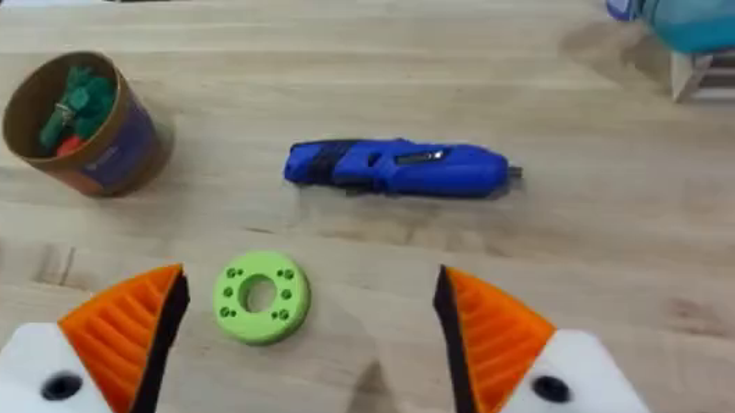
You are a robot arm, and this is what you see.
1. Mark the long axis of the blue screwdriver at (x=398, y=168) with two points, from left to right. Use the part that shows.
(x=285, y=159) and (x=521, y=177)
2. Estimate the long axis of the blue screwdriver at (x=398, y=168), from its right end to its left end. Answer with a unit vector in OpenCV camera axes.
(-0.97, -0.11, 0.21)
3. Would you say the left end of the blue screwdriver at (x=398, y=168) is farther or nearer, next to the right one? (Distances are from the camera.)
Farther.
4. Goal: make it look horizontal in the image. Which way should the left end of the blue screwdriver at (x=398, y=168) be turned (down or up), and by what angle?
Turn it 4° down.
